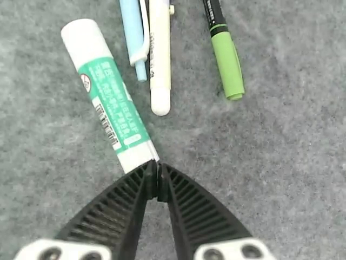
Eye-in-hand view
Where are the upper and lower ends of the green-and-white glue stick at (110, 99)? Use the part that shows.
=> (73, 21) and (142, 167)
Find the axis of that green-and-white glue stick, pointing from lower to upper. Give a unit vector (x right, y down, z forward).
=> [-0.43, -0.90, 0.03]
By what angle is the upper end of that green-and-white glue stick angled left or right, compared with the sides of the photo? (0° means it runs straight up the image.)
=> 25 degrees left
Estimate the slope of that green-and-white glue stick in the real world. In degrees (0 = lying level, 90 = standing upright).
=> 1 degree
